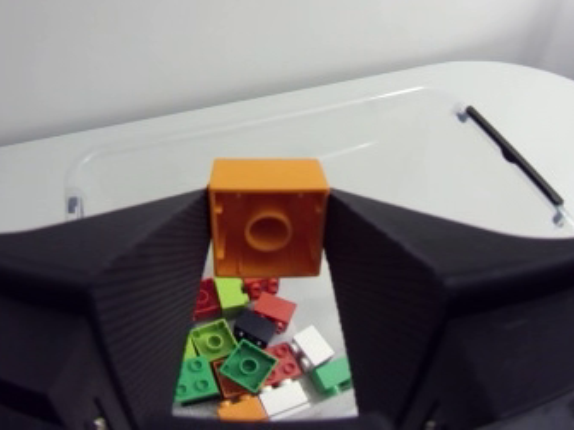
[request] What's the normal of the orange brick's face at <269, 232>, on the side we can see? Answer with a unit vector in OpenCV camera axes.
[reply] x=0.05, y=0.49, z=-0.87
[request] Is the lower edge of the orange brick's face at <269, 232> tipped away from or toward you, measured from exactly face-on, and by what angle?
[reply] away by 32 deg
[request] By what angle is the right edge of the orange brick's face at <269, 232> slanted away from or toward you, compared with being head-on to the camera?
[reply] 0 deg
